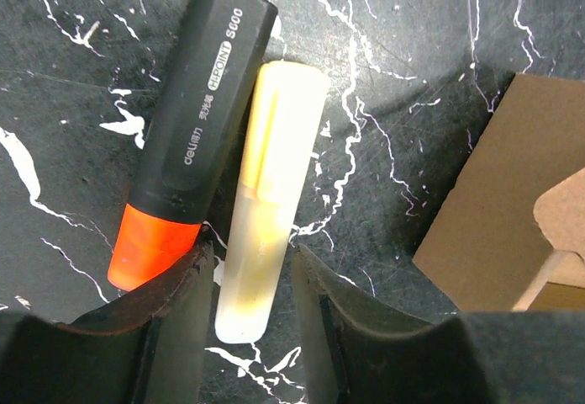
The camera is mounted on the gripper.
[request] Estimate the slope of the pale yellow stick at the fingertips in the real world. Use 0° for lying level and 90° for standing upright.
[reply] 4 degrees
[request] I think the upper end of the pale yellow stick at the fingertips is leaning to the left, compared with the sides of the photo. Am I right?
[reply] nope
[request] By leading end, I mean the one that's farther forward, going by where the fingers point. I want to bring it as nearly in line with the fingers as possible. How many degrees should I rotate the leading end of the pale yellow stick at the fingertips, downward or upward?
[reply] turn it down by 62 degrees
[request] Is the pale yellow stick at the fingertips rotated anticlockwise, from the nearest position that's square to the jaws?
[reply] nope
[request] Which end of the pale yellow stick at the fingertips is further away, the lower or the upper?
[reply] lower
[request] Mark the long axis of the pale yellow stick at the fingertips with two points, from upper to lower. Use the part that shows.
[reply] <295, 62> and <233, 344>
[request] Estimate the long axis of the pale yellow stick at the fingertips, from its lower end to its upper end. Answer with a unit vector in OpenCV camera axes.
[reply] x=0.23, y=-0.91, z=-0.34
